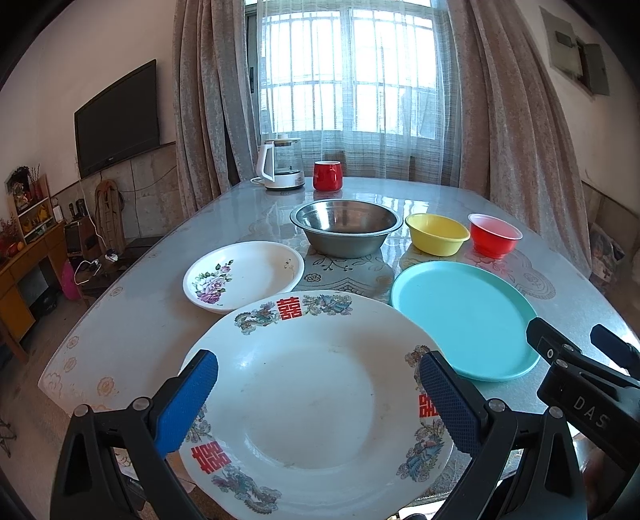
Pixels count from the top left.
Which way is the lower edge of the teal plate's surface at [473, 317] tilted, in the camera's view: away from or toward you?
toward me
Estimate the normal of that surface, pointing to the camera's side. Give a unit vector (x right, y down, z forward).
[-0.01, -0.86, -0.51]
